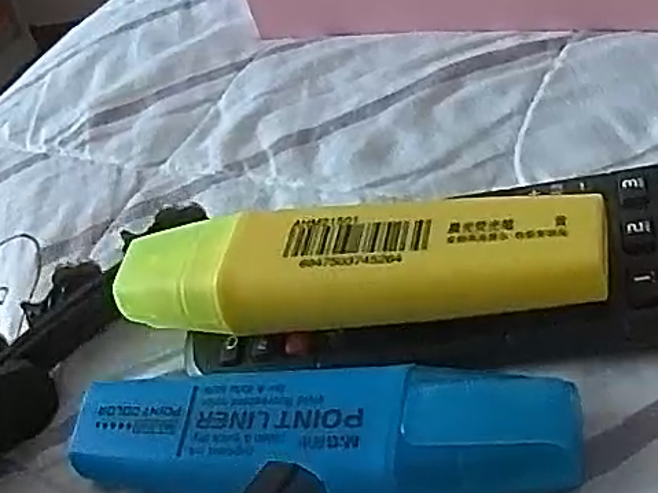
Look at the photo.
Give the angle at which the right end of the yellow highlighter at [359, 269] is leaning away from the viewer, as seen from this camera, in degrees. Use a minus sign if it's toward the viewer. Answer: -20
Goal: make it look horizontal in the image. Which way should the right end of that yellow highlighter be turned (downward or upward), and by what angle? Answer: turn it 4° downward
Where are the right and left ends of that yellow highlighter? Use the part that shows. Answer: [608, 250] and [113, 286]
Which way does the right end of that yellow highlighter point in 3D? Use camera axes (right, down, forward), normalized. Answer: (0.93, -0.07, -0.35)
